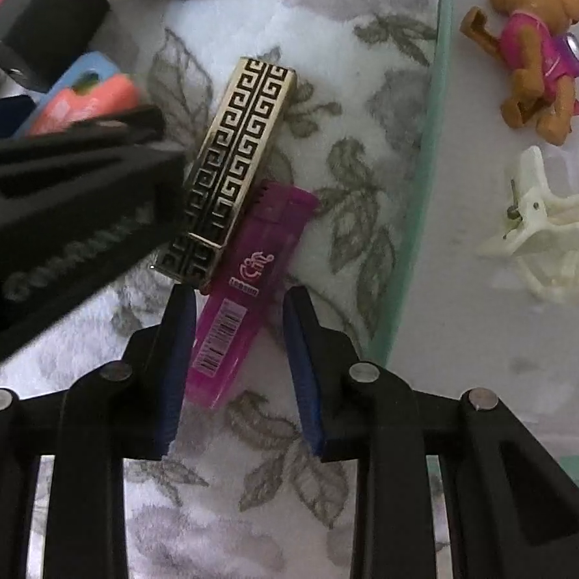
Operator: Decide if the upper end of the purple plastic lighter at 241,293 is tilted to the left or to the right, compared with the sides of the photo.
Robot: To the right
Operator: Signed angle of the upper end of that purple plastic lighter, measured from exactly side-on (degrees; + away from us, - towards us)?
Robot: -7
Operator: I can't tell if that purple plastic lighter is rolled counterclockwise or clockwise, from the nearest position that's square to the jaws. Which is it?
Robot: Clockwise
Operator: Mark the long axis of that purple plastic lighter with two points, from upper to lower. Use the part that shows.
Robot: 283,182 and 197,403
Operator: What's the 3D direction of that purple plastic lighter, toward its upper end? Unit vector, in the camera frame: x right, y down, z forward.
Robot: x=0.35, y=-0.93, z=-0.05
